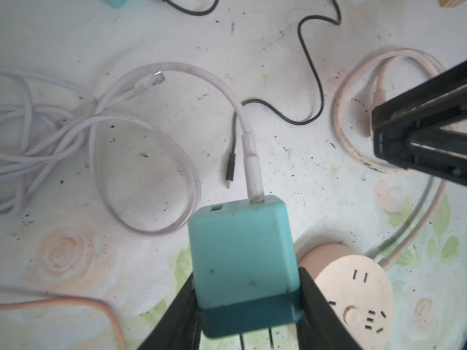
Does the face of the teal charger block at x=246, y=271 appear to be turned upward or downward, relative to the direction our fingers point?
Upward
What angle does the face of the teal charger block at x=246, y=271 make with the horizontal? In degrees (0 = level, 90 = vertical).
13°
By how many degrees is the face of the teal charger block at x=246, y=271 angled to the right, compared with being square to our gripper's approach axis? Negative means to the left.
2
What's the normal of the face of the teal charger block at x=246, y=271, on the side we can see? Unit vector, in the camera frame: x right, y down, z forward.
[-0.05, 0.01, -1.00]
